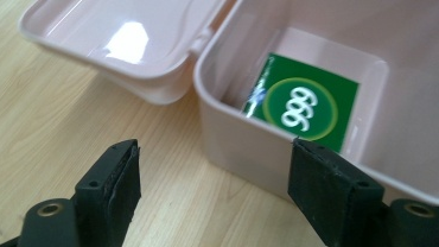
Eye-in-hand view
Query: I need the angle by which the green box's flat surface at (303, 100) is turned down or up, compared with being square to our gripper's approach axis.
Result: 39 deg up.
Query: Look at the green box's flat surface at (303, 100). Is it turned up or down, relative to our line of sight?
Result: Up.
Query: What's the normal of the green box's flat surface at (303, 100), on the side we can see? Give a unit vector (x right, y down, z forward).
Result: [0.05, -0.43, -0.90]
